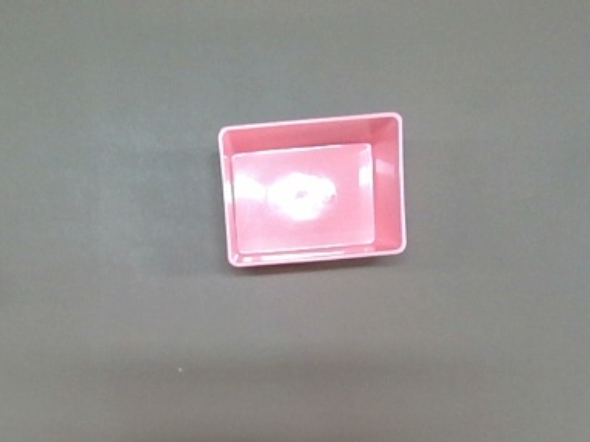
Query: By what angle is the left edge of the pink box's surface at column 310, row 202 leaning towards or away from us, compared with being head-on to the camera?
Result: towards by 7°
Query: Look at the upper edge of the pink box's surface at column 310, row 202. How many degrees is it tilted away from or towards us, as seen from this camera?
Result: away by 5°
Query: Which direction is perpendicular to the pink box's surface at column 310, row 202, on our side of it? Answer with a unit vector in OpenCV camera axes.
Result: [0.10, -0.06, -0.99]
